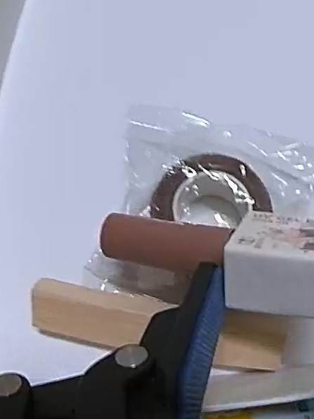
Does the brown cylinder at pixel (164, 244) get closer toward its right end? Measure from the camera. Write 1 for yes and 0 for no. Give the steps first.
Ends: right (230, 251); left (99, 235)
Axis, left to right (right, down, forward): x=0.88, y=0.07, z=-0.48
Result: 1
